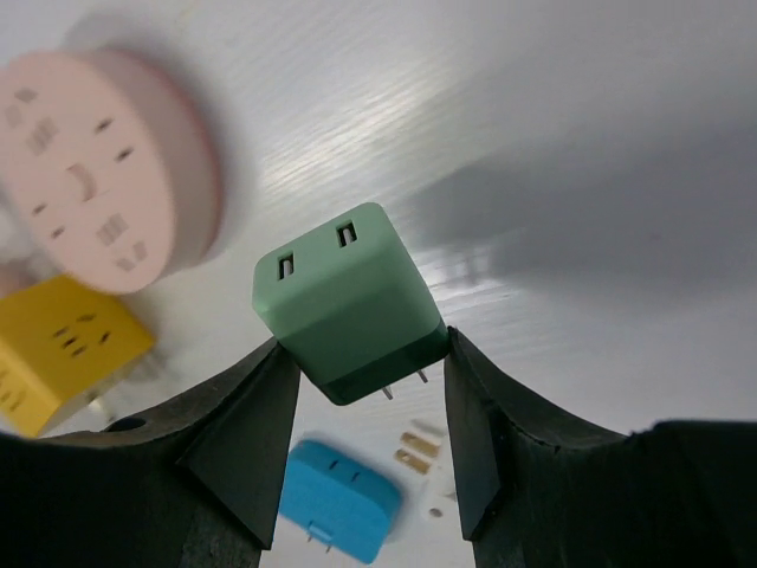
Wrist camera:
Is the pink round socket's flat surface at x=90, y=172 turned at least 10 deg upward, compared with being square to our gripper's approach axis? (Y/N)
Y
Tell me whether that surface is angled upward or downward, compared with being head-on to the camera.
downward
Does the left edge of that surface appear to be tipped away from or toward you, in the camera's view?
away from me
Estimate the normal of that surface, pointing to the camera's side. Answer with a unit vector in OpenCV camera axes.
x=-0.35, y=0.42, z=-0.84
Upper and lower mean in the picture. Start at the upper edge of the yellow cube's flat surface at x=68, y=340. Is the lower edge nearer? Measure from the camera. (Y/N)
Y
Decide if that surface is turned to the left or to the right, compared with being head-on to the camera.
to the right
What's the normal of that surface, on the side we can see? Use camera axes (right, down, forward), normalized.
x=0.66, y=-0.39, z=-0.64
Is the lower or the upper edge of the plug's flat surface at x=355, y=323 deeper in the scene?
the lower edge
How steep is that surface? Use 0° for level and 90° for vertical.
30 deg
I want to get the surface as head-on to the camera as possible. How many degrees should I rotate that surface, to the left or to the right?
turn it to the left by 7 deg
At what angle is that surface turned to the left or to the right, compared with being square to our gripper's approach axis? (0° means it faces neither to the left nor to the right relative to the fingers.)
to the right by 10 deg
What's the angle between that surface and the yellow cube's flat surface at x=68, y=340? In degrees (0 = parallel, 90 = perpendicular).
66 deg
